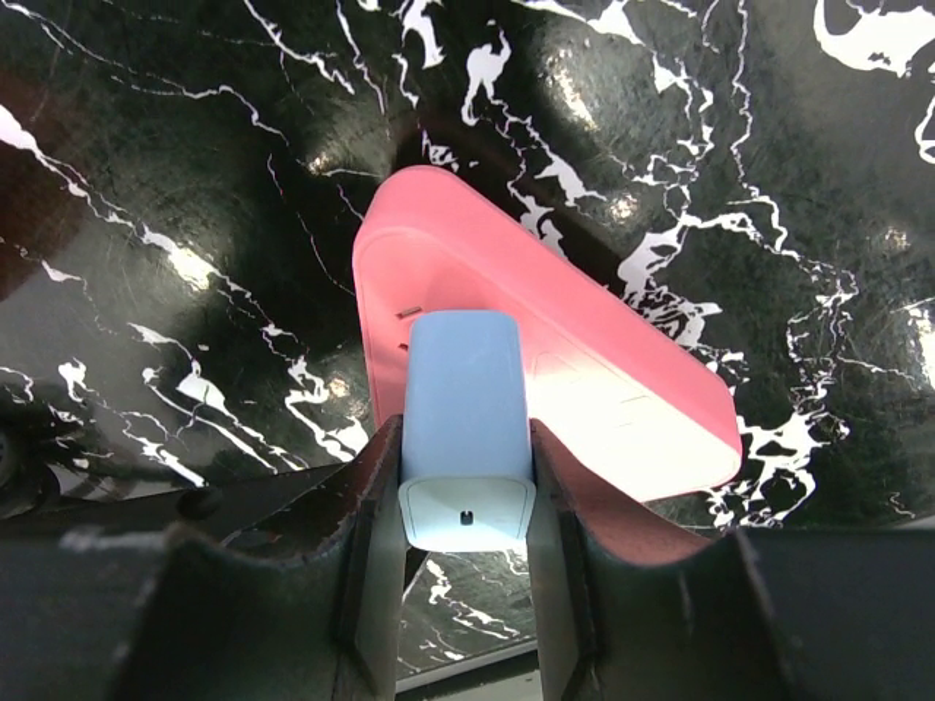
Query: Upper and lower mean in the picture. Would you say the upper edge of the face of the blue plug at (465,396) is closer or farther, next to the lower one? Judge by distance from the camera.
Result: Farther.
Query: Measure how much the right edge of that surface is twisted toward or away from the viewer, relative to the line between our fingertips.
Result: Away by 1 degree.
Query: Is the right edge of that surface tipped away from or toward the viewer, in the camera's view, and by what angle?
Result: 0 degrees.
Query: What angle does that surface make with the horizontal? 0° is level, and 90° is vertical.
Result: 78 degrees.
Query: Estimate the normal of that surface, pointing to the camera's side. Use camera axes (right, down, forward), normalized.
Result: [0.01, -0.63, -0.78]
